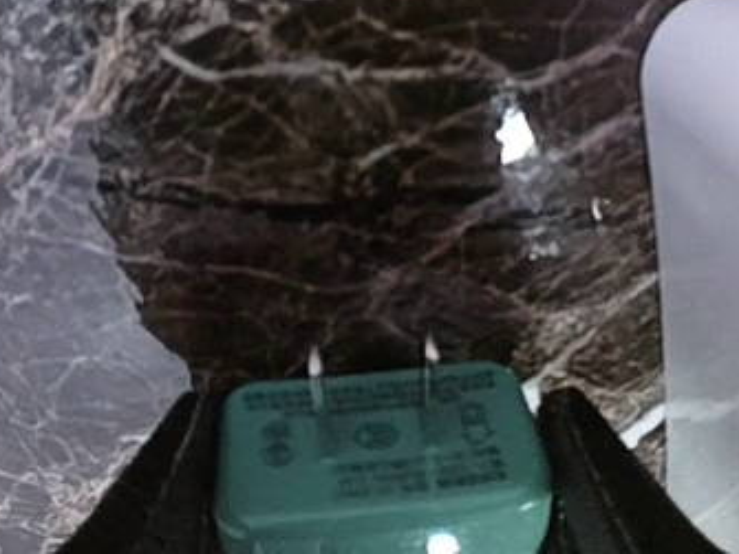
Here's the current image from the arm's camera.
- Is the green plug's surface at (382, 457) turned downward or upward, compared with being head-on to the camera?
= up
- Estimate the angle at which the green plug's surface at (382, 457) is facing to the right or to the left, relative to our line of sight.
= 3 degrees left
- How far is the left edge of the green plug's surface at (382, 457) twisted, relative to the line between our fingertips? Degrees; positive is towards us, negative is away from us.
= -1
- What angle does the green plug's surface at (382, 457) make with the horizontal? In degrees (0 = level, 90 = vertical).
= 81 degrees
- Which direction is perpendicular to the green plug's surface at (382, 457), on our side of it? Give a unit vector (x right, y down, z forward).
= x=-0.05, y=-0.69, z=-0.72
